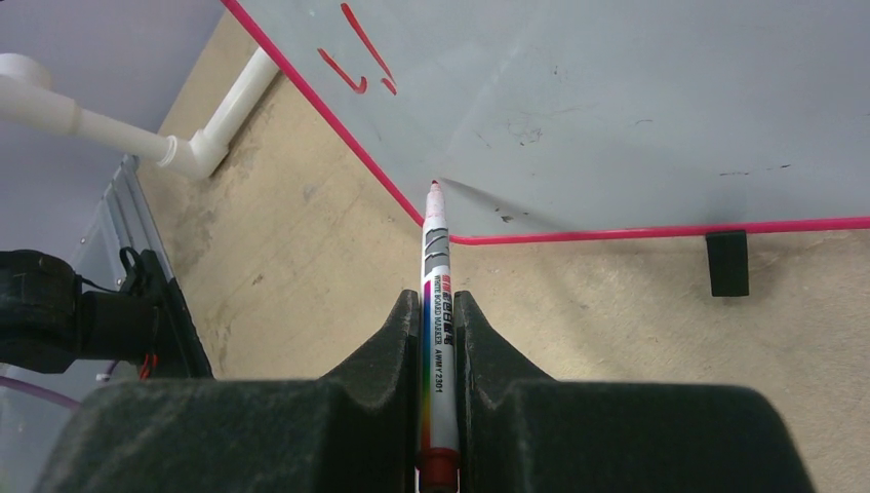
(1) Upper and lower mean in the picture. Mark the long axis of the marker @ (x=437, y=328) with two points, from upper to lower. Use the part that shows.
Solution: (x=434, y=181) and (x=440, y=492)
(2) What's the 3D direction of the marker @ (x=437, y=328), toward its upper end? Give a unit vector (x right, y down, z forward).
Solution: [-0.01, -0.56, 0.83]
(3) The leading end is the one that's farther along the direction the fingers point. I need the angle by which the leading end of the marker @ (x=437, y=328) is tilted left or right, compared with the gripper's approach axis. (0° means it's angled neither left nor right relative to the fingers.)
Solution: 1 degree left
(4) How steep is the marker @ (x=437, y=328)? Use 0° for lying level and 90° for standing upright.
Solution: 31 degrees
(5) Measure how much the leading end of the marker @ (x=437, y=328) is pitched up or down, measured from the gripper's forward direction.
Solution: 12 degrees down
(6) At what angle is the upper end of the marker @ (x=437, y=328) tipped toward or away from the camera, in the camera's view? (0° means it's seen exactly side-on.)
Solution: 52 degrees away
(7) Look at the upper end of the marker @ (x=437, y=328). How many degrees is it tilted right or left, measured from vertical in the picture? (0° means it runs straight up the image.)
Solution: 1 degree left
